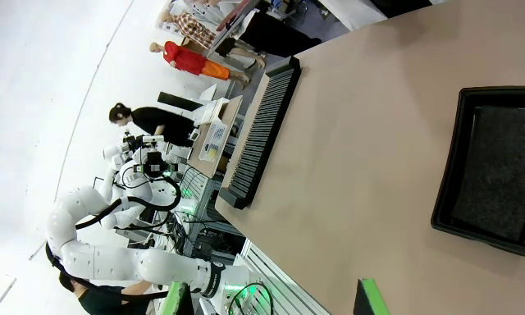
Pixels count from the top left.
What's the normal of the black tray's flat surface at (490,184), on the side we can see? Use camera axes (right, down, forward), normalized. (-0.84, -0.37, -0.39)
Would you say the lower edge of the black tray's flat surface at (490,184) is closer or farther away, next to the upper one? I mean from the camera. Closer.
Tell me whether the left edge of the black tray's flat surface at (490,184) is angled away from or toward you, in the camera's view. Away from me.
